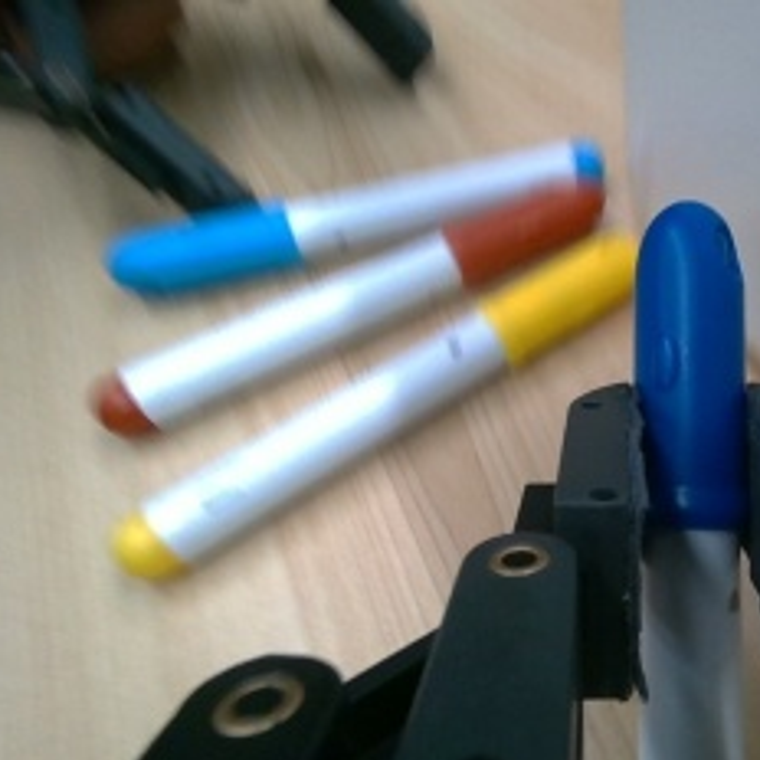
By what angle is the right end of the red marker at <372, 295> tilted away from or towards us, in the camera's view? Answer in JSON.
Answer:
{"direction": "away", "degrees": 4}
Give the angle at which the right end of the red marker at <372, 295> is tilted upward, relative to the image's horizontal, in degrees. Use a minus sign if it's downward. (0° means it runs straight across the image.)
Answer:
24
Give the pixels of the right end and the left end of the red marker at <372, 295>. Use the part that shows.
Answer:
<603, 194> and <97, 415>
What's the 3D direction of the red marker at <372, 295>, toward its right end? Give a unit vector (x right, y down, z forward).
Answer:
(0.89, -0.45, 0.02)
